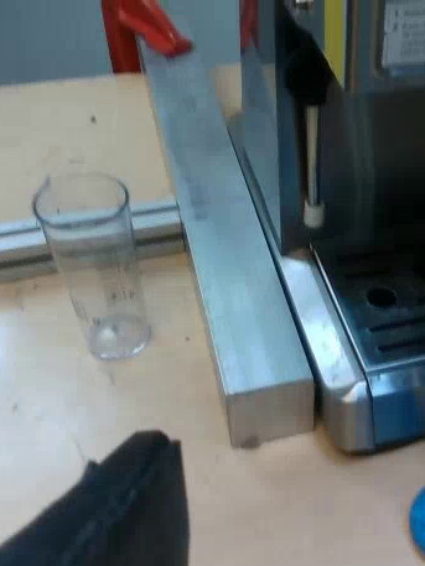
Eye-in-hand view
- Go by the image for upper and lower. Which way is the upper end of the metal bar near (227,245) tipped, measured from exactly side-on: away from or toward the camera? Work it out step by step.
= Ends: upper (165,35); lower (283,438)
Axis, lower to upper (right, down, forward): x=-0.17, y=-0.67, z=0.72
Result: away from the camera
